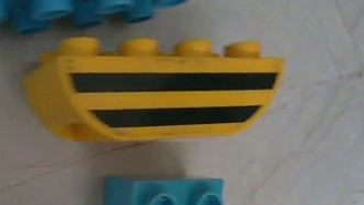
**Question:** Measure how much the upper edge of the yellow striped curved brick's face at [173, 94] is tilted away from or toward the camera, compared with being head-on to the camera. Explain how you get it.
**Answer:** Normal (right, down, forward): (0.57, -0.07, -0.82)
Result: 6° away

